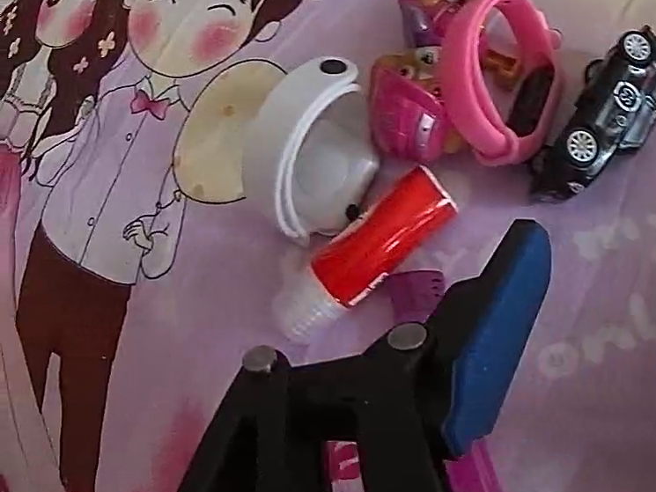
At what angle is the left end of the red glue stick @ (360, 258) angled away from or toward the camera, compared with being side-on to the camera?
away from the camera by 9 degrees
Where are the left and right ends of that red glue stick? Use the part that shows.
(281, 328) and (443, 188)
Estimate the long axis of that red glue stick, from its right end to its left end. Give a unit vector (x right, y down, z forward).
x=-0.76, y=0.62, z=0.18
